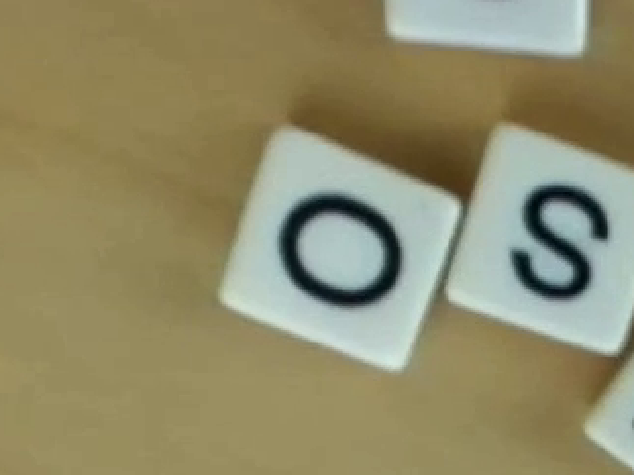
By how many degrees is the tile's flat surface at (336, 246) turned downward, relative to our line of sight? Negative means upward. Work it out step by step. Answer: Normal (right, down, forward): x=-0.13, y=0.10, z=-0.99
Result: 6
